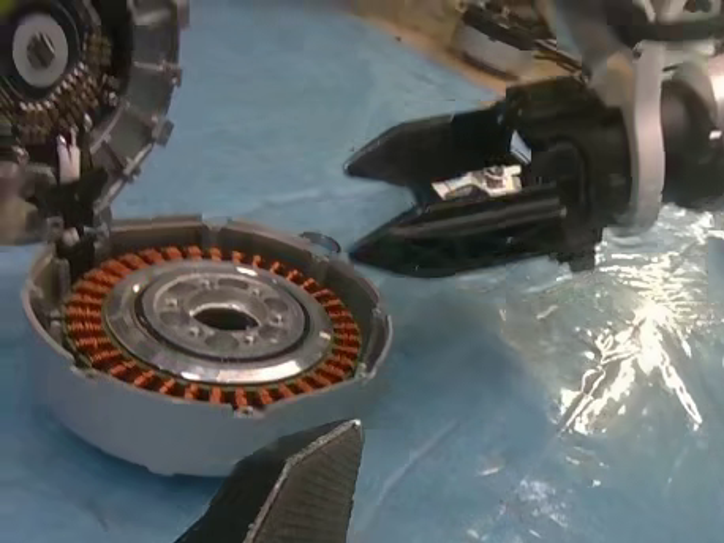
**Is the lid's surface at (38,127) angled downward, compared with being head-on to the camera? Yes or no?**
yes

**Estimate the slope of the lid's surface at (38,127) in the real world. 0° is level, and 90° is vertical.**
83°

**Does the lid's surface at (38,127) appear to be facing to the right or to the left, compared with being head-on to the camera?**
to the right

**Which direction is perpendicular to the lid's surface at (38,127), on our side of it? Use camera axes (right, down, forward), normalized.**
x=0.84, y=0.35, z=-0.42

